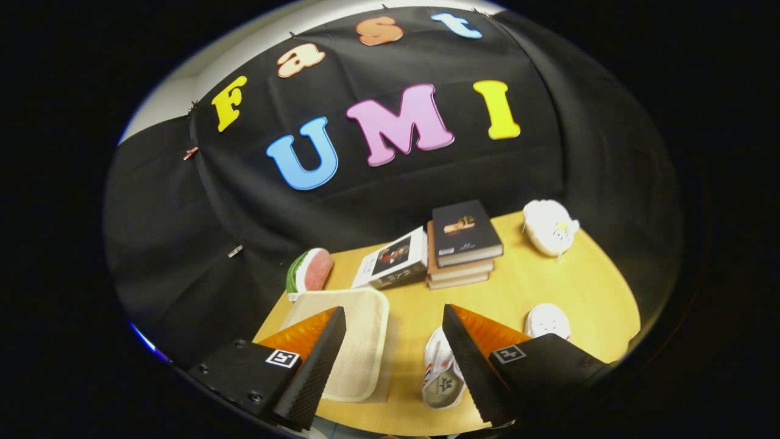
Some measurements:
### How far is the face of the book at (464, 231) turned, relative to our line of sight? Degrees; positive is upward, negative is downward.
56

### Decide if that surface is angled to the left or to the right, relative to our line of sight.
to the left

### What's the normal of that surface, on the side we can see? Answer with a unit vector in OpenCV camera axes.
x=-0.34, y=-0.85, z=-0.40

